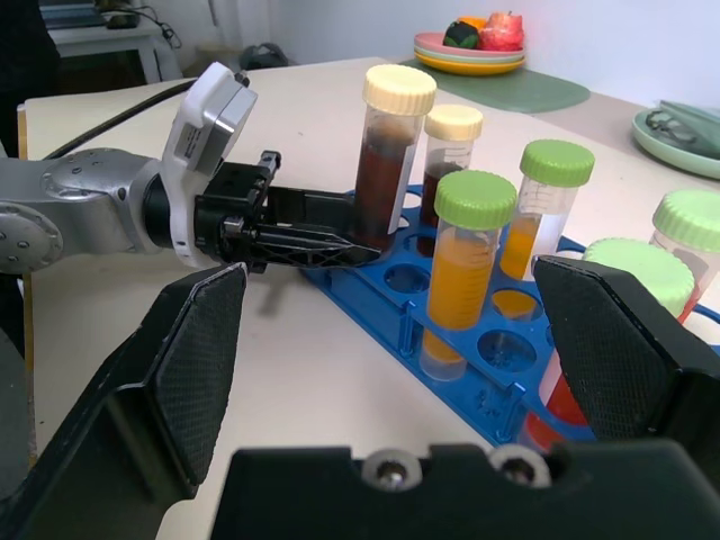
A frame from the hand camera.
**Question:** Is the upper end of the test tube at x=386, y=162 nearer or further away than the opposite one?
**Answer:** Nearer.

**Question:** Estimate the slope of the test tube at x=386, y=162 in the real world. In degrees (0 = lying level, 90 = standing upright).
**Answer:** 84°.

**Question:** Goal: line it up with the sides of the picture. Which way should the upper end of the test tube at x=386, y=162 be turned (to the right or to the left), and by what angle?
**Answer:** Turn it 9° to the left.

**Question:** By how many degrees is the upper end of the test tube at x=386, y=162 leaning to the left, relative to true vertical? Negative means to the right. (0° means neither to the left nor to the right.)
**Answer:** -6

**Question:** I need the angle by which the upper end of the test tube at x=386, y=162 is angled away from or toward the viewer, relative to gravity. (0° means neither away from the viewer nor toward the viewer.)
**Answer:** 2° toward the viewer.

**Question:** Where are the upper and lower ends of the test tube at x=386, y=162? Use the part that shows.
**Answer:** x=402, y=66 and x=372, y=250

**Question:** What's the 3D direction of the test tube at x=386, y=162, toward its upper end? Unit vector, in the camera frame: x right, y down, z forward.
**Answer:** [0.11, -0.76, -0.64]

